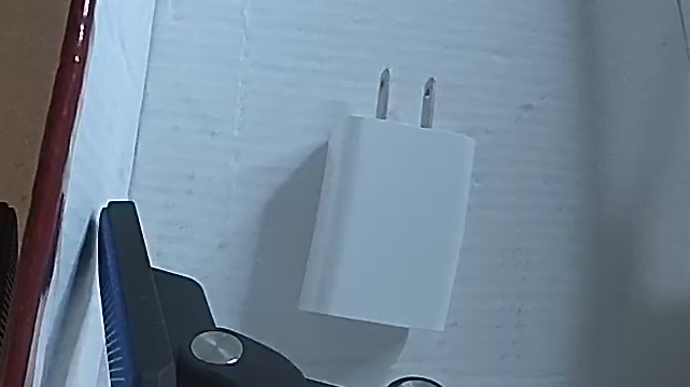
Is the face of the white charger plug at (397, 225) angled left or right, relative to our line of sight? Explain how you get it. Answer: Normal (right, down, forward): [0.25, -0.14, -0.96]
Result: right
